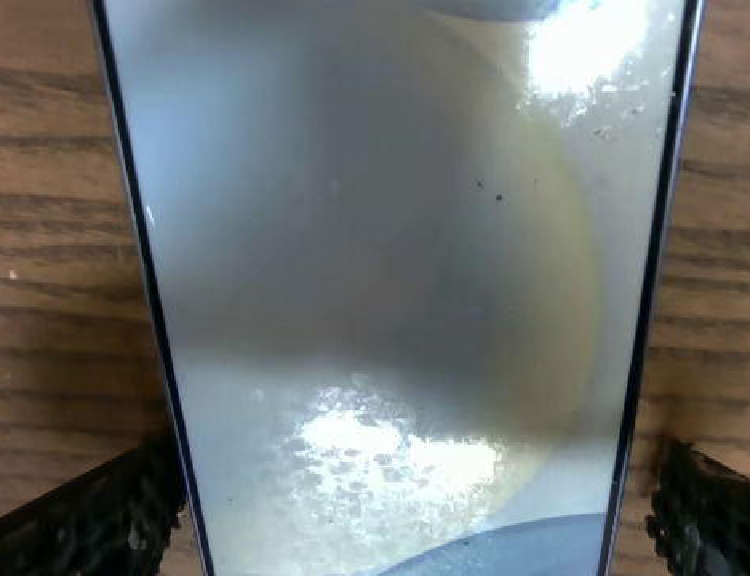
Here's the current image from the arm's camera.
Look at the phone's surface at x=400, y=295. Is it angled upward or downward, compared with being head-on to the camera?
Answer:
Down
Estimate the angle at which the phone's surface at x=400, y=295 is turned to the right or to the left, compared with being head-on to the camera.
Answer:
Left by 1 deg
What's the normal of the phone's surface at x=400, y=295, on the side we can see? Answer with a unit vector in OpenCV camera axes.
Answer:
(-0.06, 0.33, -0.94)
